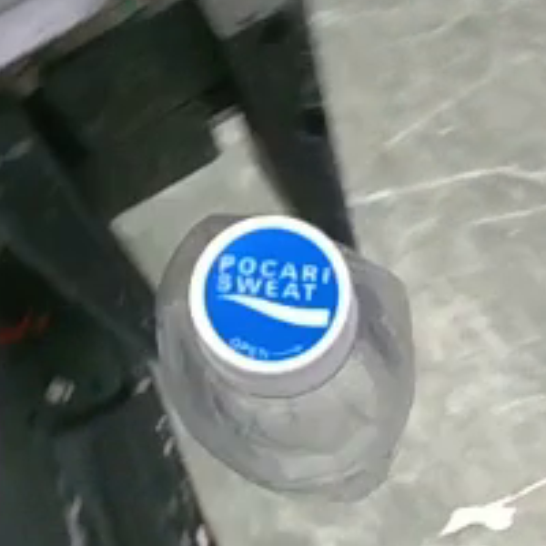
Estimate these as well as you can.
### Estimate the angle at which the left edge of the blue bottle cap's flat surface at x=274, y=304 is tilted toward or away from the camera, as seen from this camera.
4° away from the camera

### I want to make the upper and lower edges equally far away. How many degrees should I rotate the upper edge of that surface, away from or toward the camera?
turn it 11° toward the camera

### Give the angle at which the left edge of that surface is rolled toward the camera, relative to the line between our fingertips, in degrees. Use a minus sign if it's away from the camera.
-1

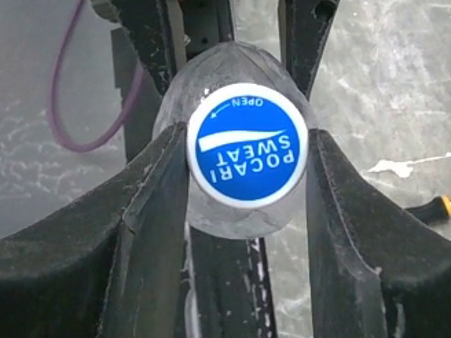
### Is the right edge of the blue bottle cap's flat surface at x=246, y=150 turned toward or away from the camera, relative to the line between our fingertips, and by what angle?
4° away from the camera

